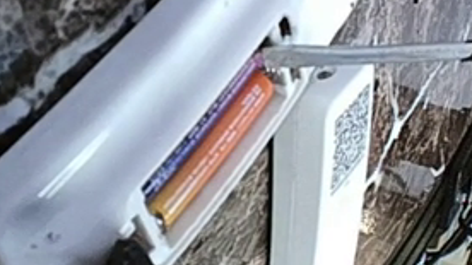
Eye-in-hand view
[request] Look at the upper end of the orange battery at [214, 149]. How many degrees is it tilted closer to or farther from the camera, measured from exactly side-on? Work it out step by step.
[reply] Ends: upper [270, 76]; lower [155, 220]
Axis, lower to upper (right, down, forward): (0.52, -0.68, 0.52)
Result: Farther from the camera by 29 degrees
